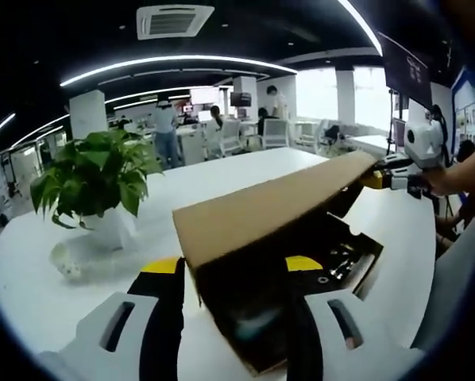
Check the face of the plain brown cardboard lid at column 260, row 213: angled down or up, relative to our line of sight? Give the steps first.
Normal (right, down, forward): (-0.01, -0.85, -0.52)
Result: Up.
